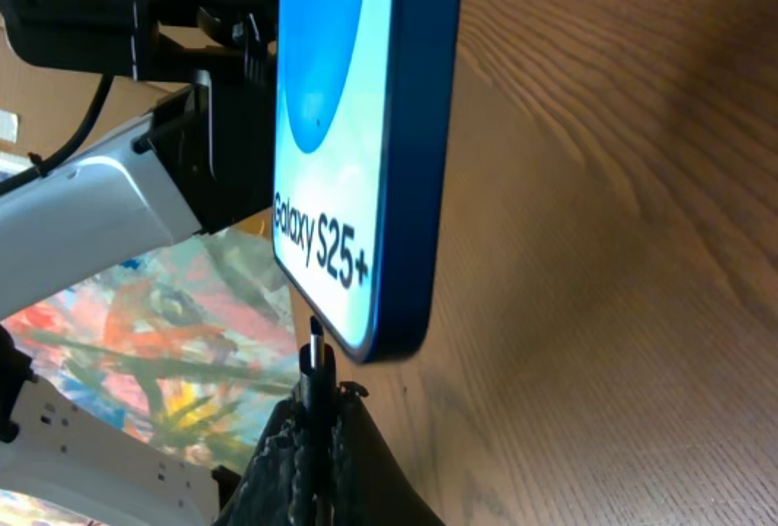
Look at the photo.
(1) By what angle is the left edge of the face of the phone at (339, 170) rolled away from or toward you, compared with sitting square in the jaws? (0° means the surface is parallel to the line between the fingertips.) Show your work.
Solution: Normal (right, down, forward): [-0.92, 0.01, -0.40]
Line between the fingertips: [0.99, 0.01, 0.17]
Result: Away by 76 deg.
